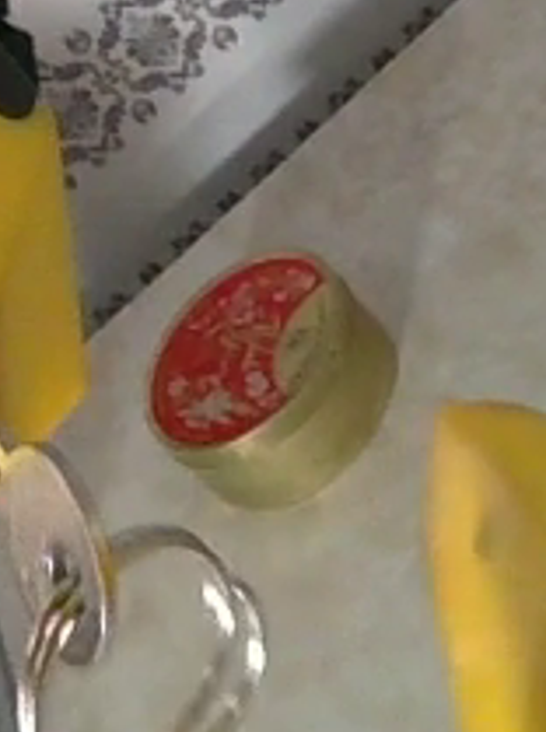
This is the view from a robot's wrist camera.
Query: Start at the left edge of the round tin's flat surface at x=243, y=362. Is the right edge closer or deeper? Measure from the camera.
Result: Closer.
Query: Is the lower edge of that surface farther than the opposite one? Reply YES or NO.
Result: NO
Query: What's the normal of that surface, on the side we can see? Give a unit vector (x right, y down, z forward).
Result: [-0.56, -0.58, -0.60]
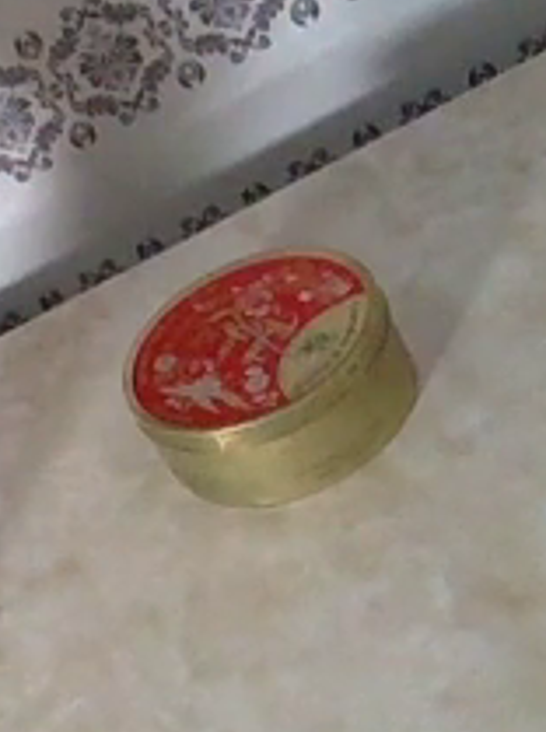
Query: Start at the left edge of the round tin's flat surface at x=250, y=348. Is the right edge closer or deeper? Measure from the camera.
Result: Closer.
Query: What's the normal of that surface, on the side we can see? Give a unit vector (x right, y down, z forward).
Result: [-0.36, -0.71, -0.60]
